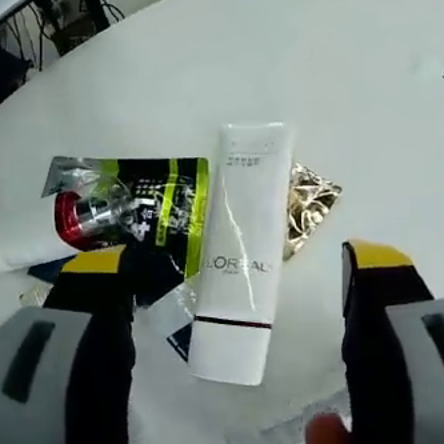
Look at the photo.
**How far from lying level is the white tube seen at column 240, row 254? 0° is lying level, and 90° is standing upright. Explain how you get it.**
Ends: upper column 252, row 121; lower column 226, row 382
Axis, lower to upper (right, down, forward): [0.13, -0.88, 0.46]
Up: [-0.17, -0.38, -0.91]
Result: 6 deg

